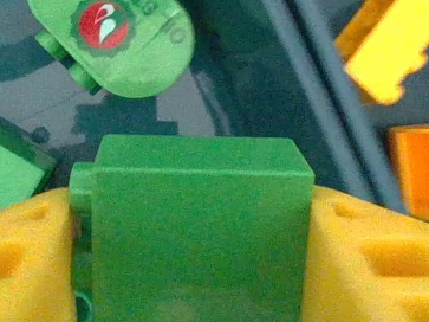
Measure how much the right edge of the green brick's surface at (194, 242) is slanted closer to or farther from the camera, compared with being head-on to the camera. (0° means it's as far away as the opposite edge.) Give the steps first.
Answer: Normal (right, down, forward): [0.10, 0.39, -0.91]
Result: Farther by 4 deg.
